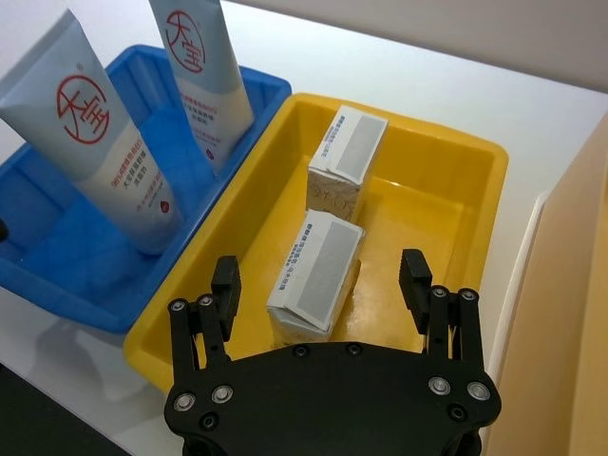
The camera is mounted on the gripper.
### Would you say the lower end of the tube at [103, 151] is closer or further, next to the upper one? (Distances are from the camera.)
further

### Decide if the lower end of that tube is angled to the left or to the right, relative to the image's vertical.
right

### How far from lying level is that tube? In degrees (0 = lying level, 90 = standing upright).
84 degrees

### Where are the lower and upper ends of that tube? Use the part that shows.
[174, 244] and [9, 31]

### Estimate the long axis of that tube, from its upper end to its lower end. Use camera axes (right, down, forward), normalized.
[0.13, 0.57, 0.81]

